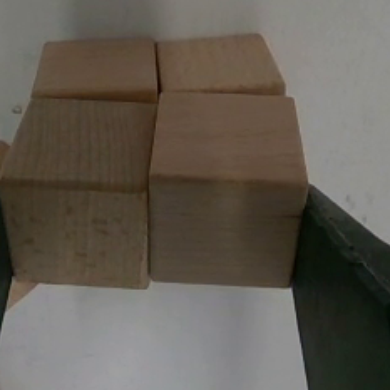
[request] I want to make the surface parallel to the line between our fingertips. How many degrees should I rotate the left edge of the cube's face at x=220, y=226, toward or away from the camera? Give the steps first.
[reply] Normal (right, down, forward): (0.00, 0.60, -0.80)
Line between the fingertips: (1.00, 0.00, 0.02)
Result: turn it 1 degree toward the camera
